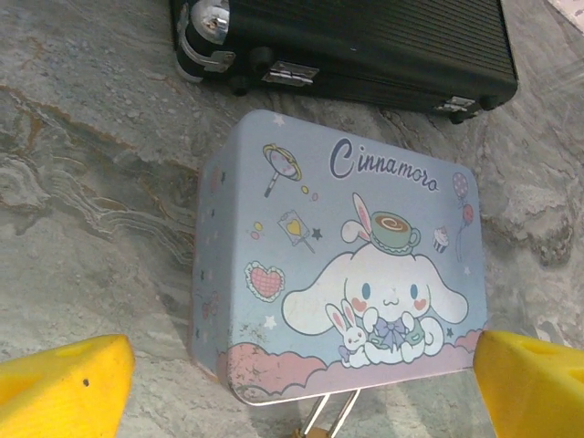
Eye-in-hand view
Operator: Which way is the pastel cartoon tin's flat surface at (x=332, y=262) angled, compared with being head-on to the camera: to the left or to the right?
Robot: Right.
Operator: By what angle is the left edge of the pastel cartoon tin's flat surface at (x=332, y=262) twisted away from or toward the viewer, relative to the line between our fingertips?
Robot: 31° toward.
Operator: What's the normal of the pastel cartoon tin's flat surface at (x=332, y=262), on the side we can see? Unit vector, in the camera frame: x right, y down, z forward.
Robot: [0.50, -0.15, -0.86]
